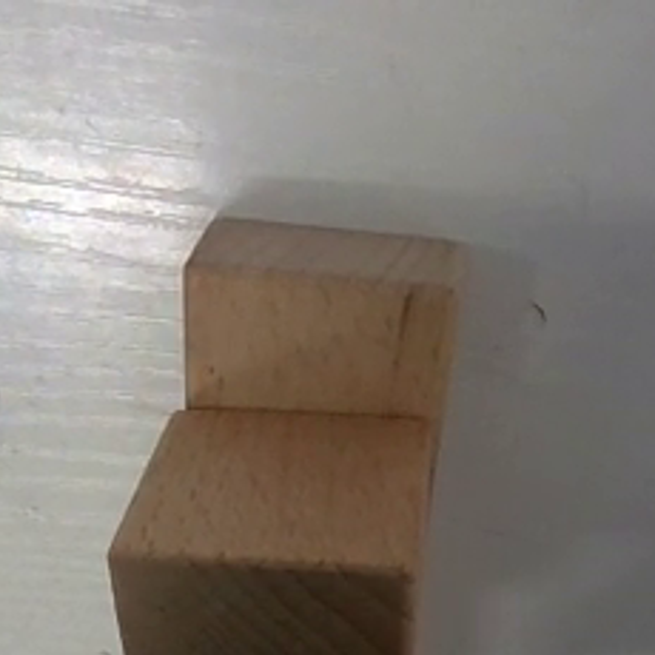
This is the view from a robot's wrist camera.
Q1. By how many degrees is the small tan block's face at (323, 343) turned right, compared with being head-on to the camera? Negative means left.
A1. -8

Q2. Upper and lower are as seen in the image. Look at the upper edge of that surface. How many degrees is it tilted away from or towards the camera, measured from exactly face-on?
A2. 21° towards.

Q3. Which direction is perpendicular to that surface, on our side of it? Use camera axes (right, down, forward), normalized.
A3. [-0.13, 0.34, -0.93]

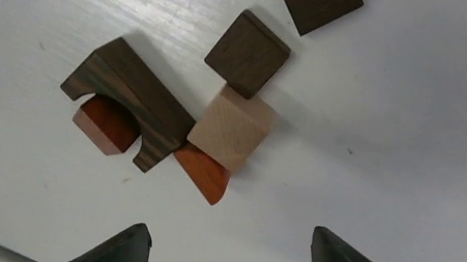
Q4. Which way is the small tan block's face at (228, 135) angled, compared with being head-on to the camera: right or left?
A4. Left.

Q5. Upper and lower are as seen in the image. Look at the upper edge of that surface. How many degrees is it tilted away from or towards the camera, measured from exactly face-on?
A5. 23° towards.

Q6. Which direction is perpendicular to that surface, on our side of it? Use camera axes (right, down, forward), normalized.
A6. [-0.13, 0.38, -0.92]

